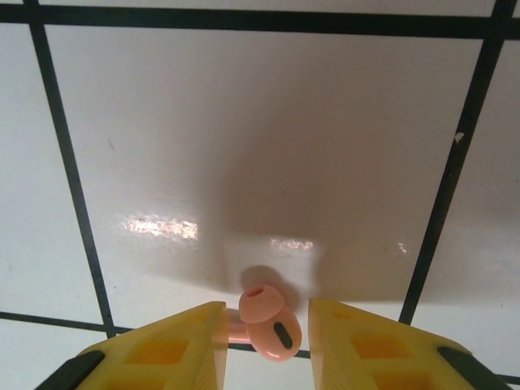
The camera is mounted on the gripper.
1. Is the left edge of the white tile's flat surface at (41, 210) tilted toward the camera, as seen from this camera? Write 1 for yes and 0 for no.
0
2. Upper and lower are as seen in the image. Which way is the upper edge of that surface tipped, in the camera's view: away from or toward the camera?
toward
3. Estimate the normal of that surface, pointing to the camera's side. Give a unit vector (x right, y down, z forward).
[-0.12, 0.42, -0.90]
